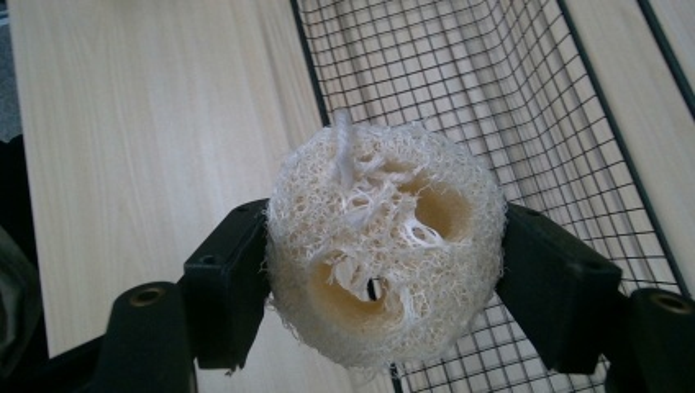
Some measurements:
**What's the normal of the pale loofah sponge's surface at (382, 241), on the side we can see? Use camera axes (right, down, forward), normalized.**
x=-0.01, y=0.08, z=-1.00

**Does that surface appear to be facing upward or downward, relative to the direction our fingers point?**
up

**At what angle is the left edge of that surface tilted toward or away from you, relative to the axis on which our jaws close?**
away by 1 deg

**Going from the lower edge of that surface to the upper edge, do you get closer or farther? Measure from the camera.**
closer

